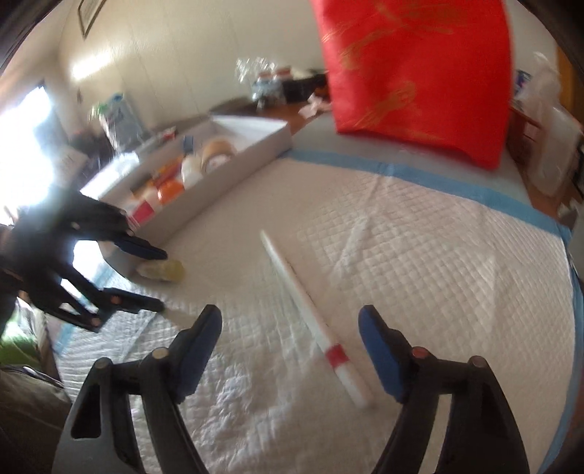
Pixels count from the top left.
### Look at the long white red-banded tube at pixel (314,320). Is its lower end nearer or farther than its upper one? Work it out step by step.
Ends: lower (368,407); upper (261,230)
Axis, upper to lower (right, down, forward): x=0.43, y=0.62, z=-0.65
Result: Nearer

